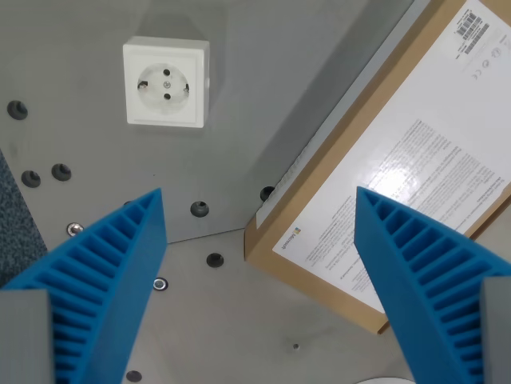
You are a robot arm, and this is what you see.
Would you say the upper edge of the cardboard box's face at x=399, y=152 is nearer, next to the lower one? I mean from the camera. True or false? true
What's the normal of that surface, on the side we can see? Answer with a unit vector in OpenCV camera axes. x=0.00, y=0.40, z=-0.91
